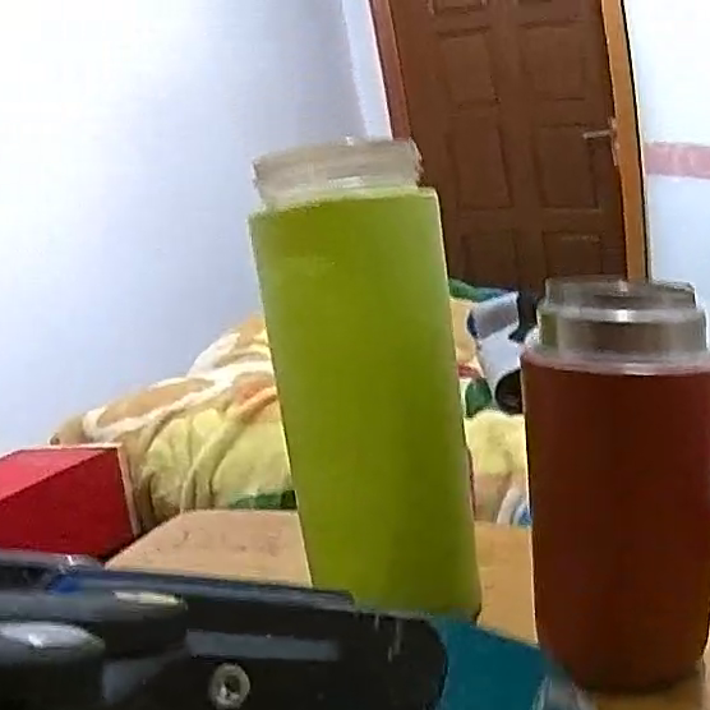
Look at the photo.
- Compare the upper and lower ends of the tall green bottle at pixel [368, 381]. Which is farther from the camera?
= lower
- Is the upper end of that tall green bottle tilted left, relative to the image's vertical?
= yep
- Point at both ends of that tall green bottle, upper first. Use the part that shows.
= [329, 143] and [406, 626]
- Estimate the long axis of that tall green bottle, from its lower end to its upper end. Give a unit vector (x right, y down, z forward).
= [-0.16, -0.98, -0.16]
